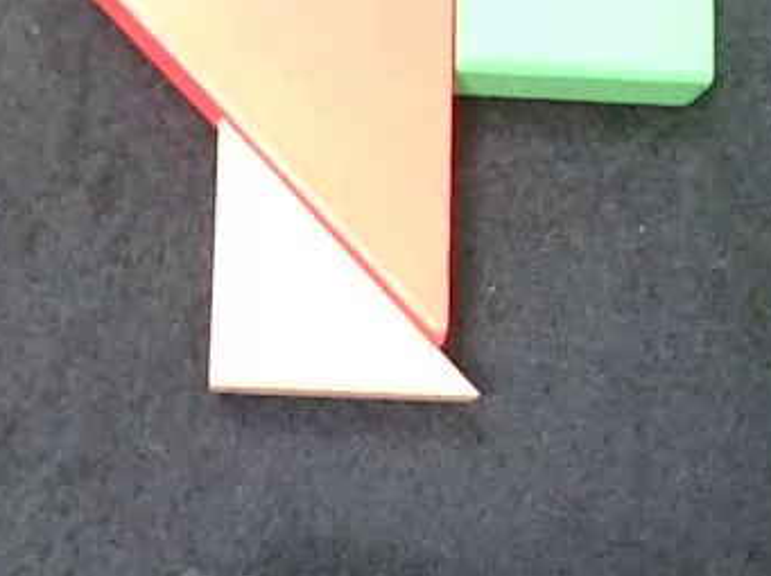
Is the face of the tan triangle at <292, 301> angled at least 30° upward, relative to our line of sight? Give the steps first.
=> Normal (right, down, forward): (0.15, -0.25, -0.96)
Result: no
